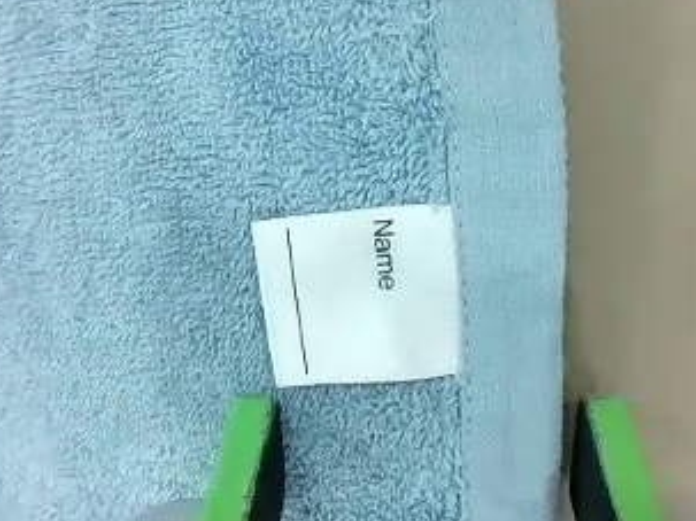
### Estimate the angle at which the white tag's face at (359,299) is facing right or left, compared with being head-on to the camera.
12 degrees left.

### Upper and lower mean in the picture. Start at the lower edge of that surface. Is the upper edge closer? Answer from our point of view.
Yep.

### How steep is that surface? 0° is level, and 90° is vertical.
6 degrees.

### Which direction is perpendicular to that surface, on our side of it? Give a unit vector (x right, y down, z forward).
x=-0.22, y=0.25, z=-0.94

